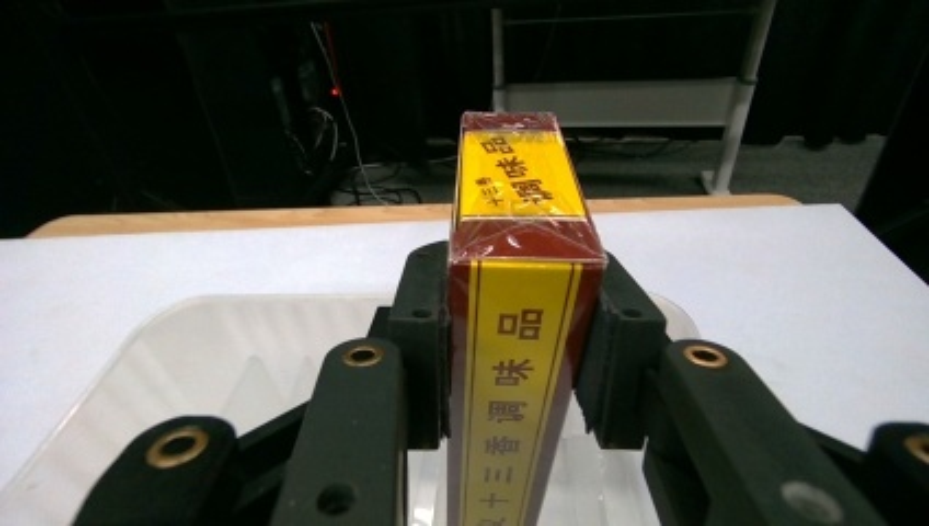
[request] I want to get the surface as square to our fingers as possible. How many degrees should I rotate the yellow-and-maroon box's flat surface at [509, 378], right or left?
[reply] turn it 1° right
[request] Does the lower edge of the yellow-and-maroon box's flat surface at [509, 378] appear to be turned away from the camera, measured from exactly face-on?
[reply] yes
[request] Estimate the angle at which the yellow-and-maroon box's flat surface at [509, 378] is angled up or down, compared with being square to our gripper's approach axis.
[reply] 16° down
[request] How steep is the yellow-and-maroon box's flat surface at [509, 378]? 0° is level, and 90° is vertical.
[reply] 86°
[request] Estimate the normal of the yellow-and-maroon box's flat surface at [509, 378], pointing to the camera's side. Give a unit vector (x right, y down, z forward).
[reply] x=0.00, y=0.55, z=-0.84
